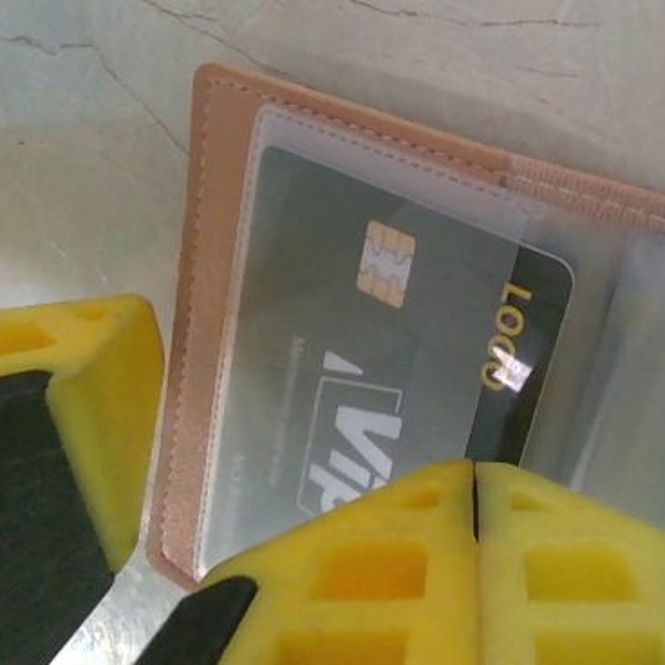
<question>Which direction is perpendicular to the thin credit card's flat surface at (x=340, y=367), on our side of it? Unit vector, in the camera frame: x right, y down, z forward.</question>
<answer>(-0.67, 0.23, -0.71)</answer>
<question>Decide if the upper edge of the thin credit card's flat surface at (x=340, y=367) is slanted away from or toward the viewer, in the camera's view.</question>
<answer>toward</answer>
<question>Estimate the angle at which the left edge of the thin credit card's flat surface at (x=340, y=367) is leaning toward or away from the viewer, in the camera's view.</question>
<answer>43 degrees away</answer>
